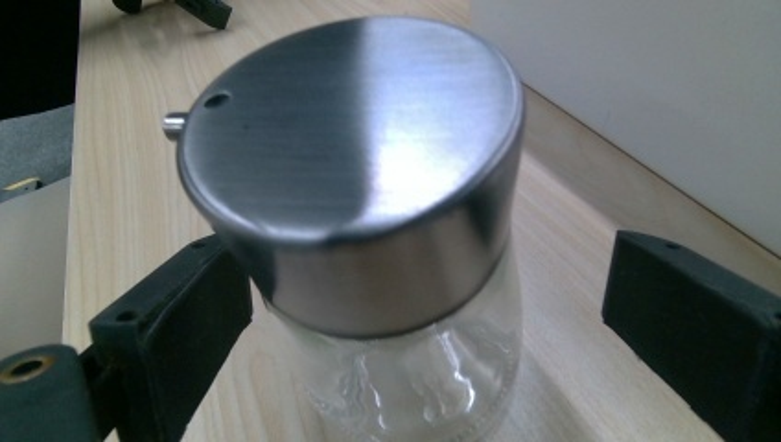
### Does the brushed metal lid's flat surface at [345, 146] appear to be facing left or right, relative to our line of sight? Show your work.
Normal (right, down, forward): x=-0.13, y=-0.60, z=-0.79
Result: left

